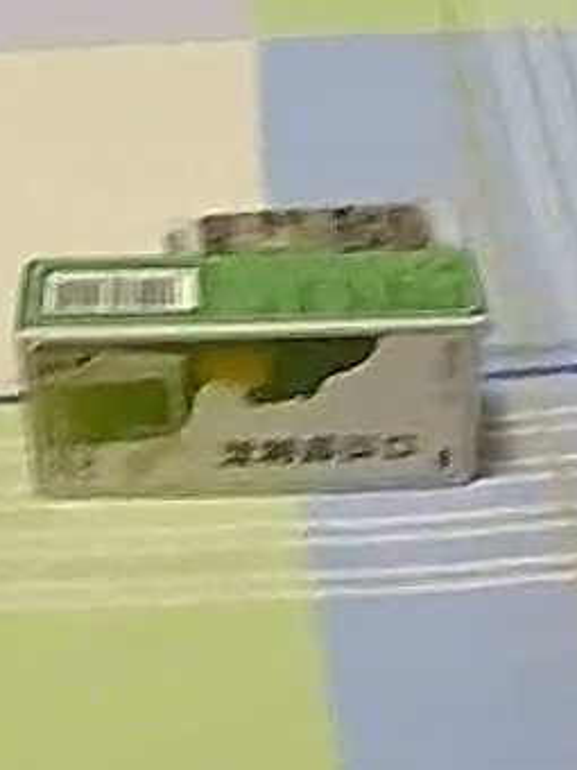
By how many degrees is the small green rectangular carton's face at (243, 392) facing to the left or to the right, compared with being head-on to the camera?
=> Right by 3°.
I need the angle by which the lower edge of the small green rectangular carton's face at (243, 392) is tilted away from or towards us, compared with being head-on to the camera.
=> Away by 38°.
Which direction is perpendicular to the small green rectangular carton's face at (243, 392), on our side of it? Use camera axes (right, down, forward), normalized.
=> [0.06, 0.61, -0.79]
